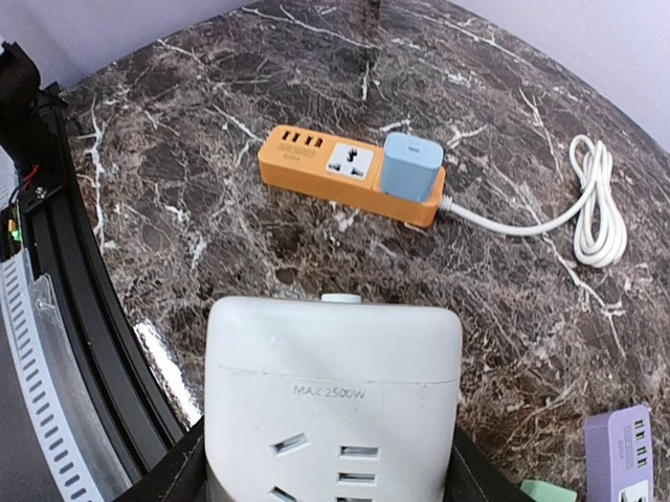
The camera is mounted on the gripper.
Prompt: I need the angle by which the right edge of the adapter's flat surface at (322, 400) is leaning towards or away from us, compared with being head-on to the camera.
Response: 5 deg towards.

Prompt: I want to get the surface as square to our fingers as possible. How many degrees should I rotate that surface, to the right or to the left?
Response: Turn it 4 deg right.

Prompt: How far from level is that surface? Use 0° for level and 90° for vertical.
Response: 22 deg.

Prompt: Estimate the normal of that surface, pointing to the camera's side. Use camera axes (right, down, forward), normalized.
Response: x=-0.04, y=-0.13, z=-0.99

